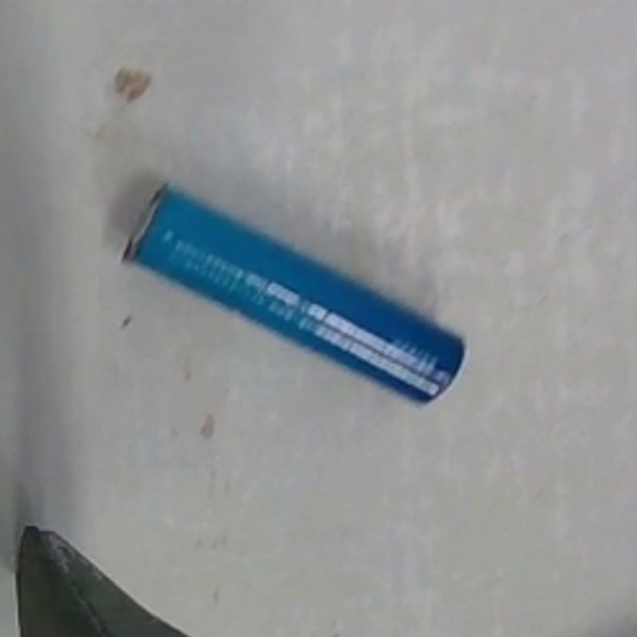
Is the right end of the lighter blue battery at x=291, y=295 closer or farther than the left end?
Farther

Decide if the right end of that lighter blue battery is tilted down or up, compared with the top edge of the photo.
Down

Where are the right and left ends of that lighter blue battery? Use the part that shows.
x=455, y=380 and x=140, y=216

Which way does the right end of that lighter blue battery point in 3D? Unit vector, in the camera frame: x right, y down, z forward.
(0.83, 0.47, 0.32)

